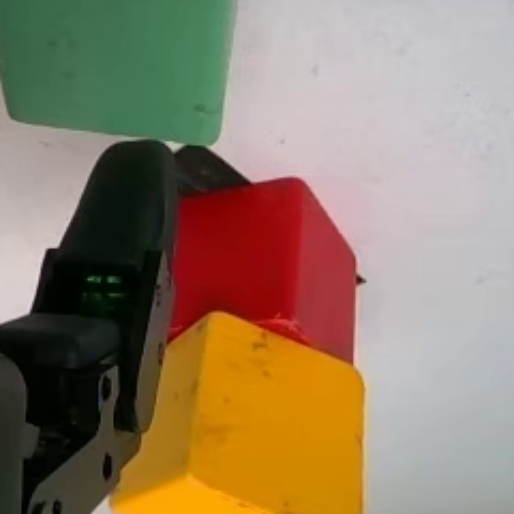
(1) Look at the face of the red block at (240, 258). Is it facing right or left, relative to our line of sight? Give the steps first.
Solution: Normal (right, down, forward): (-0.33, -0.52, -0.79)
Result: Left
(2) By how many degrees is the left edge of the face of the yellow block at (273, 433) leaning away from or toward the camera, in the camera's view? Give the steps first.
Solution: Normal (right, down, forward): (0.52, -0.42, -0.74)
Result: Toward by 34°
